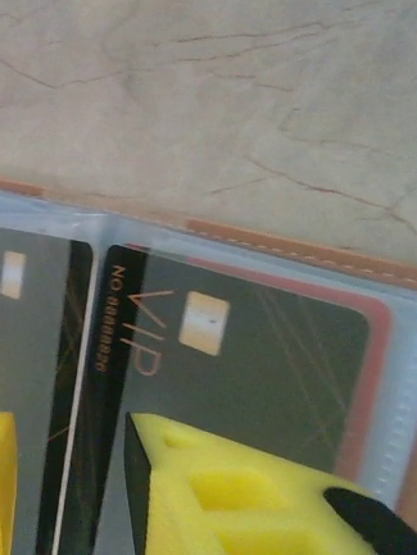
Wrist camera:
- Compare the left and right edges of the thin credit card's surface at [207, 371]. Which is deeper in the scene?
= the left edge
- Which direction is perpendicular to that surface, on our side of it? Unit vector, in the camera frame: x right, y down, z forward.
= [-0.41, 0.02, -0.91]
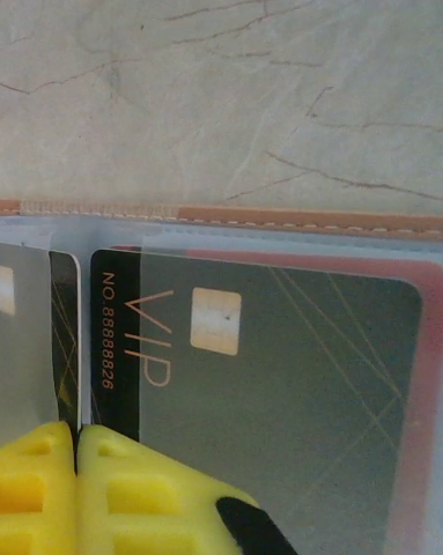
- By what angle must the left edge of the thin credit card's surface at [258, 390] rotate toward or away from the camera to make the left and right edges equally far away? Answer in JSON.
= {"turn": "toward", "degrees": 16}
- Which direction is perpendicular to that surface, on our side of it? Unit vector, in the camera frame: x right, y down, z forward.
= [-0.31, 0.19, -0.93]
